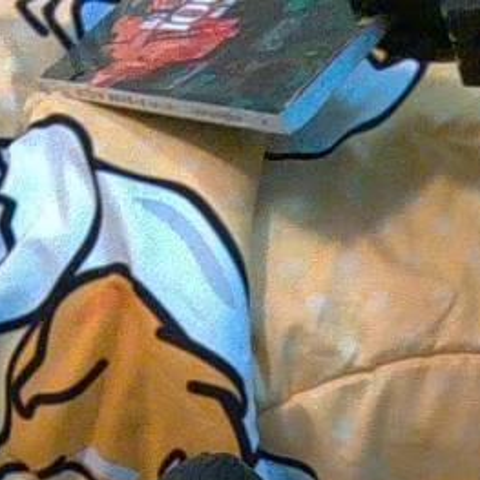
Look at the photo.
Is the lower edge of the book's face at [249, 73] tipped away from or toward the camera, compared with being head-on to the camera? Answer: toward
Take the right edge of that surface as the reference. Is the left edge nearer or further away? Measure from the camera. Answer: further away
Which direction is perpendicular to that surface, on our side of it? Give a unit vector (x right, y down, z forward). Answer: x=-0.39, y=-0.72, z=-0.57
